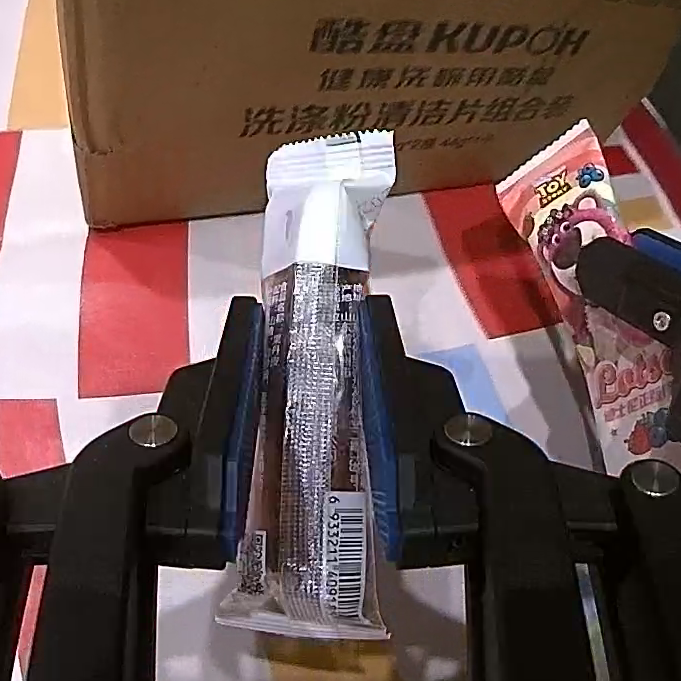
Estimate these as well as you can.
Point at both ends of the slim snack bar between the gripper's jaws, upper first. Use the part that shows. (317, 129) and (307, 637)
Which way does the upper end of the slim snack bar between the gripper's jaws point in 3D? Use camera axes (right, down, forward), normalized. x=0.00, y=-0.98, z=0.21
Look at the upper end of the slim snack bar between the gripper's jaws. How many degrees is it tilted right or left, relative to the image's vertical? 1 degree right
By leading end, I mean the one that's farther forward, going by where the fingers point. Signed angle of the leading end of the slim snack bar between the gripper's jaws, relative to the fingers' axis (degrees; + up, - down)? 46
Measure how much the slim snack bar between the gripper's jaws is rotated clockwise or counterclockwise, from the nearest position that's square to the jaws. 2 degrees clockwise
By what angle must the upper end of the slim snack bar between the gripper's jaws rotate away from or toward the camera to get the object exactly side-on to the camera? turn it 10 degrees toward the camera
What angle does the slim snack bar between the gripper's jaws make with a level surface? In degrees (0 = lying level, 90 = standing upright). 13 degrees
